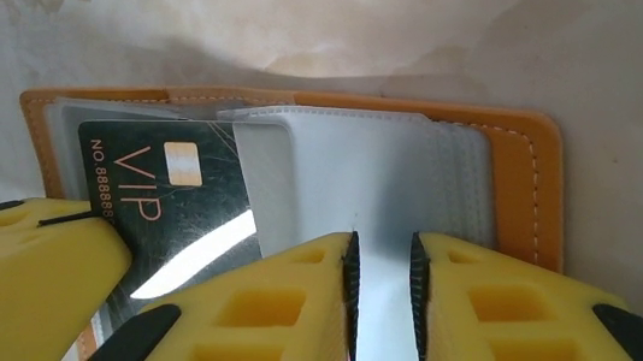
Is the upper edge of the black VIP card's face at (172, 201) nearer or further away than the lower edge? nearer
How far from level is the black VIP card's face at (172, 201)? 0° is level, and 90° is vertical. 18 degrees
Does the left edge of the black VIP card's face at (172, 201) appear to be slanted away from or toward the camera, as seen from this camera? away
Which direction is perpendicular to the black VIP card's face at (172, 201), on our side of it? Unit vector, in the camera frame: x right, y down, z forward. [-0.38, 0.41, -0.83]
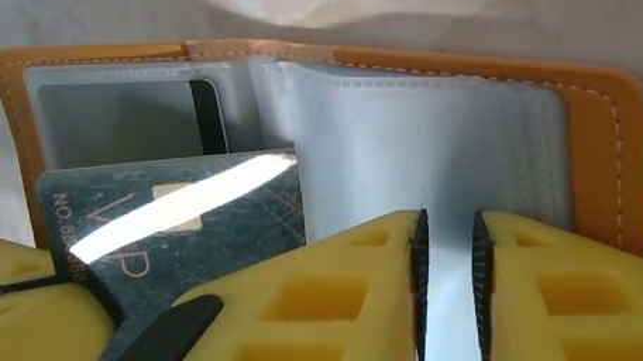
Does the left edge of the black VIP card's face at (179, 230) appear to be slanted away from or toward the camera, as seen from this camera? away
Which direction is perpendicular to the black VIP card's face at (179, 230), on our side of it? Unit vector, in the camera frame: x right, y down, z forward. [-0.12, 0.48, -0.87]
